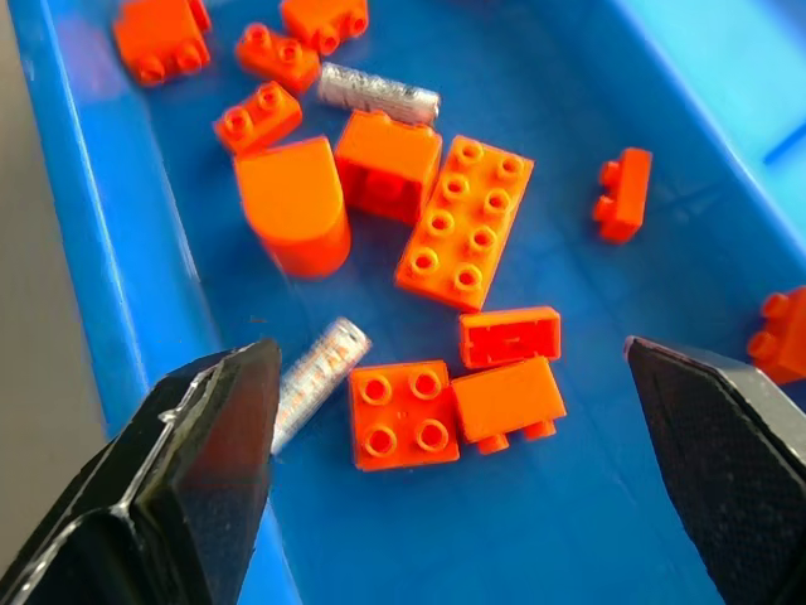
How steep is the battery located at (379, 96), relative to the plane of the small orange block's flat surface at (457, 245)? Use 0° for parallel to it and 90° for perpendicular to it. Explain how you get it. Ends: right (438, 111); left (318, 80)
Axis, left to right (right, down, forward): x=0.94, y=0.31, z=-0.14
Other normal: x=0.03, y=-0.30, z=-0.95
Result: 4 degrees
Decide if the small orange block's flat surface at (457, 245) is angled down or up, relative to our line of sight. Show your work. Normal (right, down, forward): x=0.03, y=-0.30, z=-0.95
Result: up
